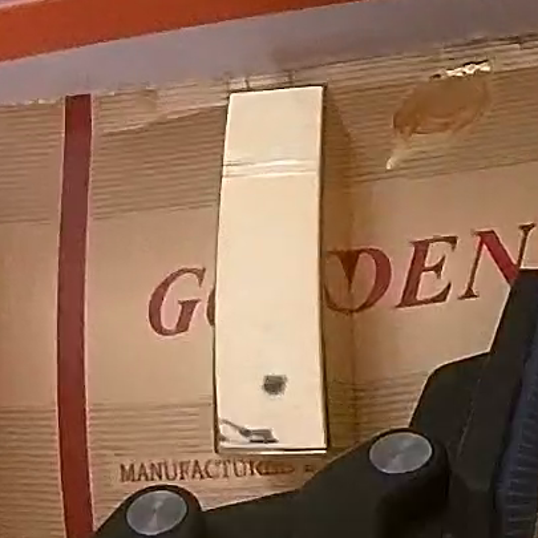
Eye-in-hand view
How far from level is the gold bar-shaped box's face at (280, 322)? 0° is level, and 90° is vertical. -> 3 degrees
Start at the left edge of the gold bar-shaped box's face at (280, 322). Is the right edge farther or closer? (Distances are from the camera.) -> closer
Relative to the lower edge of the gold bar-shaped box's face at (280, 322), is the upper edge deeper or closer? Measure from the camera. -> deeper
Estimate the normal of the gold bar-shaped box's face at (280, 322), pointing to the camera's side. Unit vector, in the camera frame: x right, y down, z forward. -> [-0.28, -0.30, -0.91]
